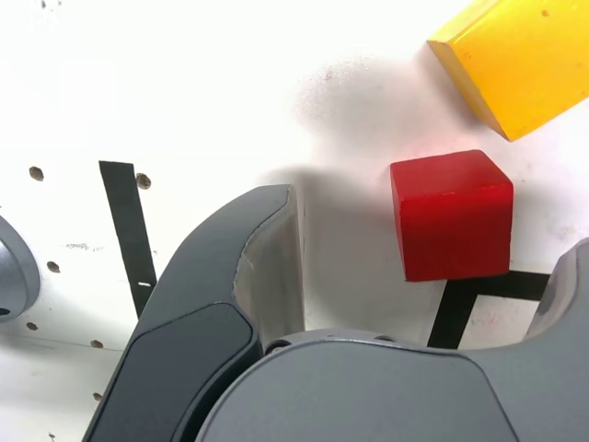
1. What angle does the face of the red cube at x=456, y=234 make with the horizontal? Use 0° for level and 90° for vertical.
1°
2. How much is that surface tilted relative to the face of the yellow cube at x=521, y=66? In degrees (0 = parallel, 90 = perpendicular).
2°
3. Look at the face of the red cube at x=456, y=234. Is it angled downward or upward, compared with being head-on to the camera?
downward
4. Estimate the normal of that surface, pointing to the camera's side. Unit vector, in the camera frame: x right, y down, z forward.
[-0.14, 0.45, -0.88]
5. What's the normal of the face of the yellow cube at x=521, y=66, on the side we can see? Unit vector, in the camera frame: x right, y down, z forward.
[-0.17, 0.46, -0.87]
